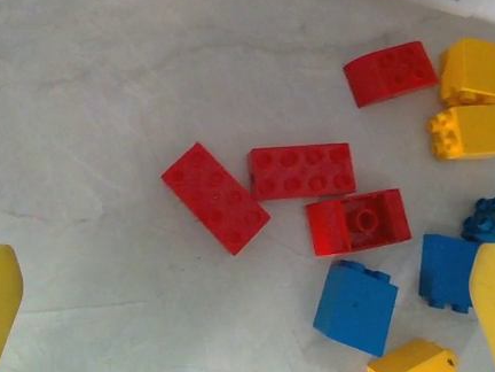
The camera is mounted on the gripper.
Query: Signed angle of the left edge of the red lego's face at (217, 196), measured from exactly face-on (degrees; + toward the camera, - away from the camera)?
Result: 3
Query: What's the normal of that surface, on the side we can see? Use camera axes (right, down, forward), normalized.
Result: x=0.13, y=-0.09, z=-0.99
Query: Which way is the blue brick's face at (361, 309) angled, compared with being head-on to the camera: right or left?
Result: Right.
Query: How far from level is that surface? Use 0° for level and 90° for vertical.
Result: 2°.
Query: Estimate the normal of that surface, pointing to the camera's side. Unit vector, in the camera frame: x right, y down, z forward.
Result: x=0.11, y=-0.13, z=-0.99
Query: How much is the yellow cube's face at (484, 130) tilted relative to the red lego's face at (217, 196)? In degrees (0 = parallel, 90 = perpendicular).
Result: 0°.
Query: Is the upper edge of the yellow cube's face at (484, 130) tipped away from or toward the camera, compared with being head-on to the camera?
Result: Away.
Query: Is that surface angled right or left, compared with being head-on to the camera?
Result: Right.
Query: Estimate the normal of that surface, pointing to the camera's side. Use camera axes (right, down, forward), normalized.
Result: x=0.13, y=-0.09, z=-0.99
